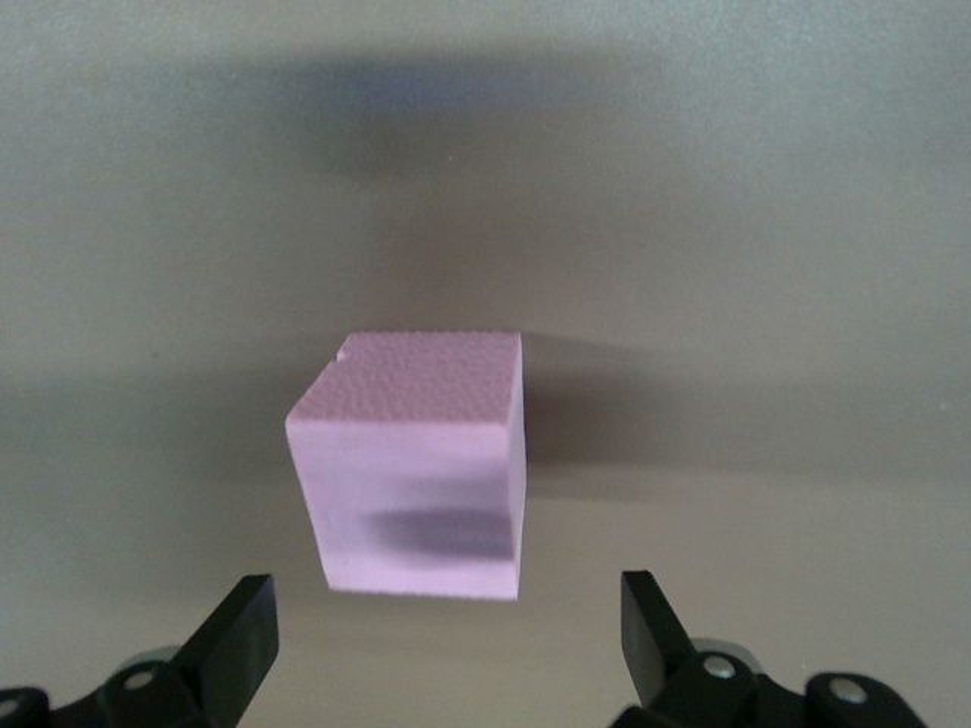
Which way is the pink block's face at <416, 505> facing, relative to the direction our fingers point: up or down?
Down
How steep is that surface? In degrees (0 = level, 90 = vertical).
1 degree
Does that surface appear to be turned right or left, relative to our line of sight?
Left
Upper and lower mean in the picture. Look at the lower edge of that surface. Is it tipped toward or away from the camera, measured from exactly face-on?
Away
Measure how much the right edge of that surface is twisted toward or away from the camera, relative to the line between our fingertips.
7 degrees toward
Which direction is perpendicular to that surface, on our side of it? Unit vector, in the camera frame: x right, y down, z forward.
[-0.12, 0.47, -0.88]
